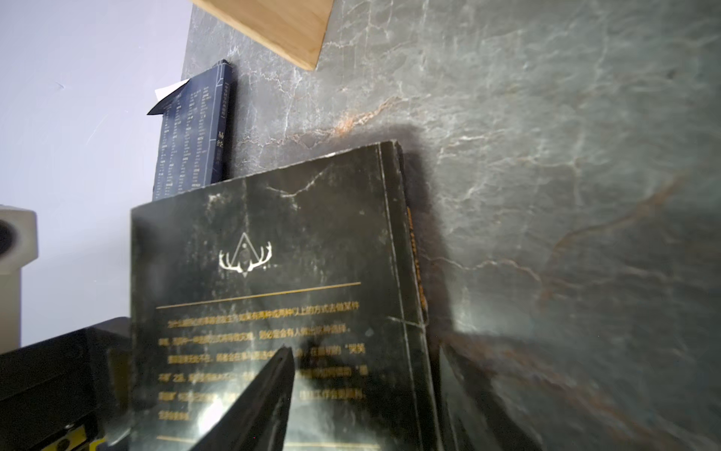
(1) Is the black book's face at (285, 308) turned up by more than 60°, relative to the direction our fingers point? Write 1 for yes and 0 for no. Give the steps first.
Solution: Normal (right, down, forward): x=-0.29, y=-0.13, z=-0.95
Fingers: x=0.00, y=-0.48, z=0.88
Result: 0
